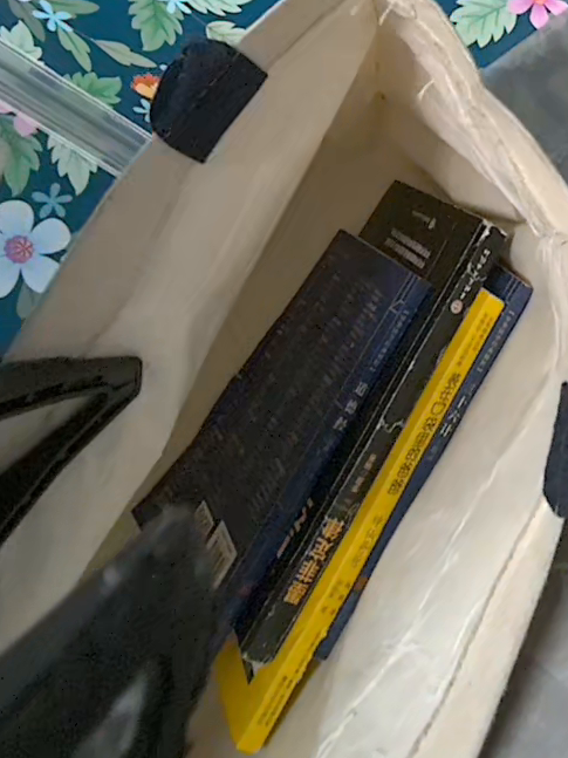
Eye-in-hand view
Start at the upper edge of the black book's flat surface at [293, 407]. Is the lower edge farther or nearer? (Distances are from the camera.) nearer
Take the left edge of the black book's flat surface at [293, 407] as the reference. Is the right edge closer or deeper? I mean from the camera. closer
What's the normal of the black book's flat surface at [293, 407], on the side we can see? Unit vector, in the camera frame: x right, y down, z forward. (-0.76, -0.27, -0.60)
